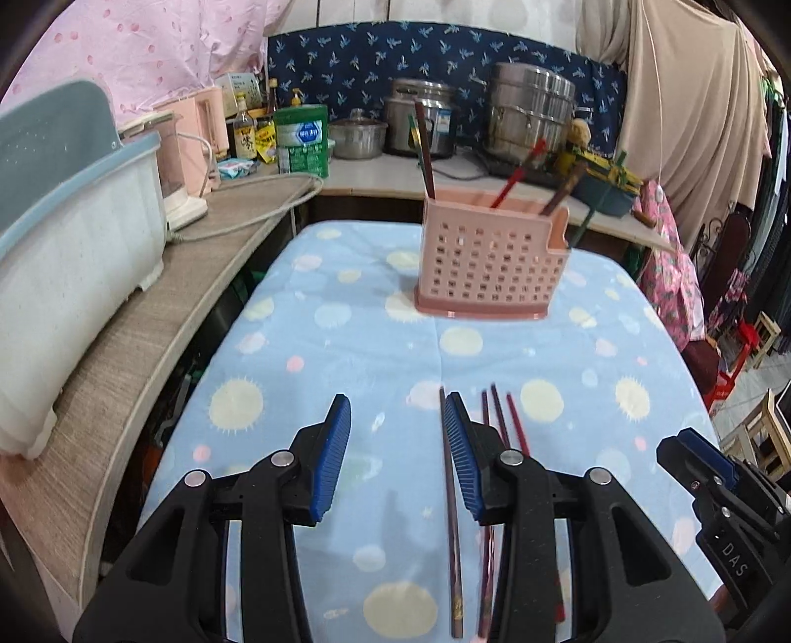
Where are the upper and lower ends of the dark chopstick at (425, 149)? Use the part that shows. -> (418, 100) and (431, 199)
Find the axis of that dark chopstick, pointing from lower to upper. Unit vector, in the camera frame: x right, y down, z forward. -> [-0.16, -0.65, -0.74]
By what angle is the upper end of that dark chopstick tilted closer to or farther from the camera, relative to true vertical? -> 6° closer to the camera
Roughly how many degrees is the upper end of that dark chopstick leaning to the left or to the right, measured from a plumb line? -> 11° to the left
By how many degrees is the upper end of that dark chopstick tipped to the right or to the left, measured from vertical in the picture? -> 7° to the left
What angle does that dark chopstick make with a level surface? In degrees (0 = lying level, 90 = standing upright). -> 78°
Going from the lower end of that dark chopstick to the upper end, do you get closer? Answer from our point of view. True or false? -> true
